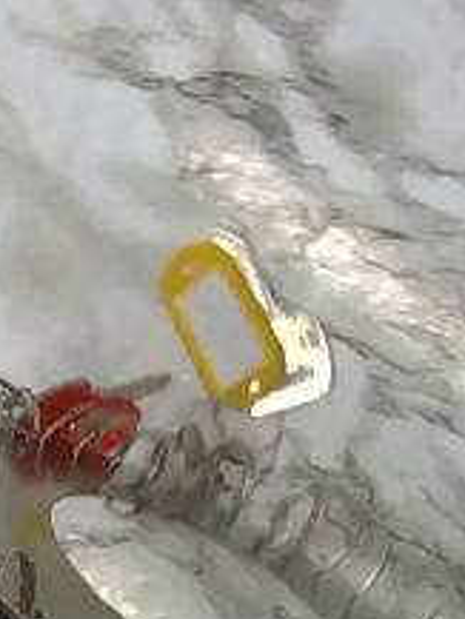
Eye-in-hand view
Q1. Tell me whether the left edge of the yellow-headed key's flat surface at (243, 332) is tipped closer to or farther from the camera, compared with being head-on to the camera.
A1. Farther from the camera.

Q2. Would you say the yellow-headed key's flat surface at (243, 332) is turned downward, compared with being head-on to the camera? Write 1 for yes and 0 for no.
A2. 0

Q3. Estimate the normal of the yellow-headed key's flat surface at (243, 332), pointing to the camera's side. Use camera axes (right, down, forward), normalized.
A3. x=-0.32, y=-0.23, z=-0.92

